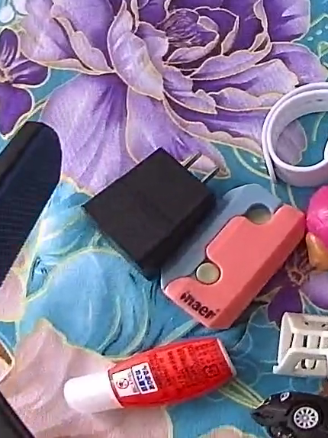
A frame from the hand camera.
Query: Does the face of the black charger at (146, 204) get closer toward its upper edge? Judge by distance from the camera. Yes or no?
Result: no
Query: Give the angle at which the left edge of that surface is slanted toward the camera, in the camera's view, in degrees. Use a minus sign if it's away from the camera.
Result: -4
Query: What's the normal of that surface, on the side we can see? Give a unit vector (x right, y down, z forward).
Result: (-0.04, -0.36, -0.93)
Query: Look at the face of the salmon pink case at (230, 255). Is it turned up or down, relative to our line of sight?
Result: up
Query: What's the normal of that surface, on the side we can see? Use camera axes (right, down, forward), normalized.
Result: (-0.19, -0.33, -0.92)
